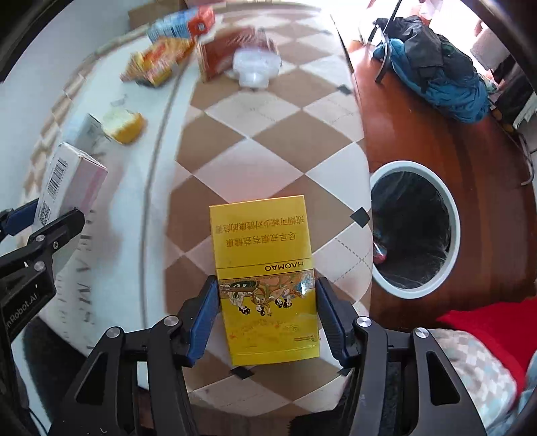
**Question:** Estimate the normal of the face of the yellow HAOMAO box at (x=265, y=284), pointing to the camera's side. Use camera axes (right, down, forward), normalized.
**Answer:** (0.01, -0.12, -0.99)

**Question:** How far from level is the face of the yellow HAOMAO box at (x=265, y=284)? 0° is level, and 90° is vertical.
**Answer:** 4°.

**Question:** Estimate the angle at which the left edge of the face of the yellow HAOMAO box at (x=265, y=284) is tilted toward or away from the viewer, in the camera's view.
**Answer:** 1° away from the viewer.

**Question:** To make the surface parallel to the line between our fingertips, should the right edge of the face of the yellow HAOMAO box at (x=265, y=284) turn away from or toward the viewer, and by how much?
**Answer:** 0°.

